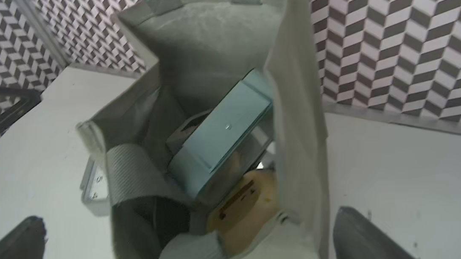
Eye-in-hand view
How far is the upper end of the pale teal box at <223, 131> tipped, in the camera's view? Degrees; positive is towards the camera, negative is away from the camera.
-5

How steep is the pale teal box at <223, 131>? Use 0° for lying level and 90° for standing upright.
19°

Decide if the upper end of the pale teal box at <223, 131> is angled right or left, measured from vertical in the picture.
Right

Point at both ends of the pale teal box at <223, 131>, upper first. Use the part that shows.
<267, 77> and <179, 186>

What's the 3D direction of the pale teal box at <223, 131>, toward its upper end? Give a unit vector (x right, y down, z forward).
x=0.65, y=-0.75, z=0.10

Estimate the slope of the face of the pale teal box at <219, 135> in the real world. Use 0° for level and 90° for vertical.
22°

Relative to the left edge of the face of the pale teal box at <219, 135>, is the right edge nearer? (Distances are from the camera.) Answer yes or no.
Yes

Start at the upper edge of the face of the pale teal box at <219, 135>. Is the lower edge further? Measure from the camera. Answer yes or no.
No

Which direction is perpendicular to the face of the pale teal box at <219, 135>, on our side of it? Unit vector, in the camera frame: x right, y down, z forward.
x=-0.19, y=-0.28, z=-0.94

